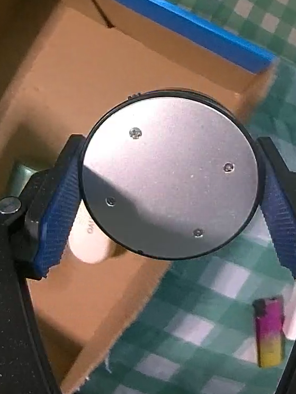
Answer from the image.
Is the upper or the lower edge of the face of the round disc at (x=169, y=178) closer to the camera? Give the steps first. Normal (right, down, forward): (-0.13, 0.33, -0.94)
Result: The upper edge
